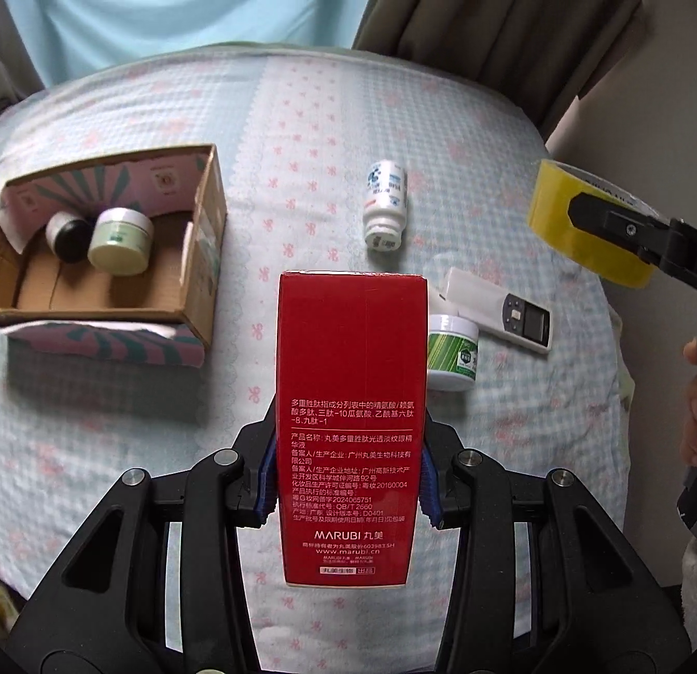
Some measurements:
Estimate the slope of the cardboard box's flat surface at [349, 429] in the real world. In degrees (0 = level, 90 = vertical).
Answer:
14 degrees
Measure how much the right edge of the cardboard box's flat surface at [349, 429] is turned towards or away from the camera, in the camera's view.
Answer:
away from the camera by 2 degrees
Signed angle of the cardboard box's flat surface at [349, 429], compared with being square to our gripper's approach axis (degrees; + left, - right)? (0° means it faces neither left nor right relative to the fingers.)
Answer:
-1
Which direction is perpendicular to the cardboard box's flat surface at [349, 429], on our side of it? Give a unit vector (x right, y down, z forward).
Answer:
(0.03, -0.07, -1.00)
